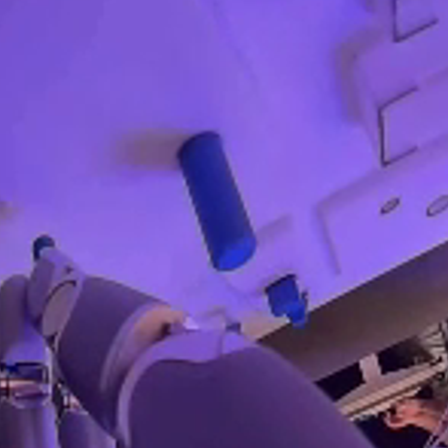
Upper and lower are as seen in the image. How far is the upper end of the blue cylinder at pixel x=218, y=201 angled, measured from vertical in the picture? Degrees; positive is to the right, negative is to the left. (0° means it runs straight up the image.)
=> -20
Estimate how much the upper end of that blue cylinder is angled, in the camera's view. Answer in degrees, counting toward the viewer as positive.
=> -34
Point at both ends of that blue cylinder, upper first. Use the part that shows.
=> x=194, y=136 and x=240, y=265
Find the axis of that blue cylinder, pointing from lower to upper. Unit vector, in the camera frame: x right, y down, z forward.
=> [-0.34, -0.79, 0.52]
